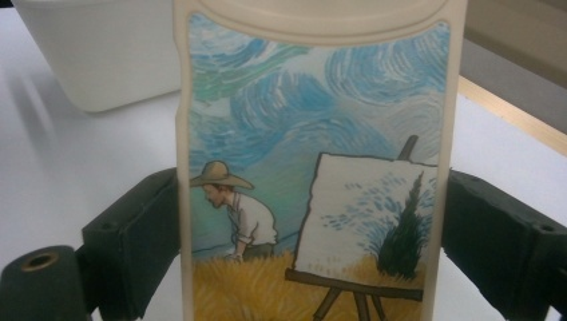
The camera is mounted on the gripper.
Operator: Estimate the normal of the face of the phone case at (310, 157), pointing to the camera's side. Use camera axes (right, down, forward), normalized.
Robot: (-0.01, 0.15, -0.99)
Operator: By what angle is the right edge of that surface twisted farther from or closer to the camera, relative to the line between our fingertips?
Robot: Closer to the camera by 1°
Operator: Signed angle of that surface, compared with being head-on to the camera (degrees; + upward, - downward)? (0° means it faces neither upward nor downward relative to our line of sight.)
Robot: -8
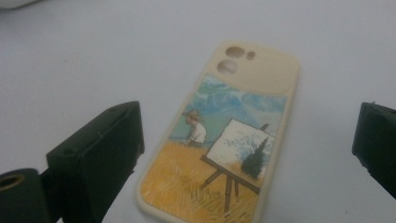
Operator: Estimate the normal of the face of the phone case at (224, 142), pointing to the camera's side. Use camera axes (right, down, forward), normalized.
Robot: (-0.08, -0.55, -0.83)
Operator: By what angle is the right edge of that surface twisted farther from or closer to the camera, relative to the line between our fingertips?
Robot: Farther from the camera by 1°
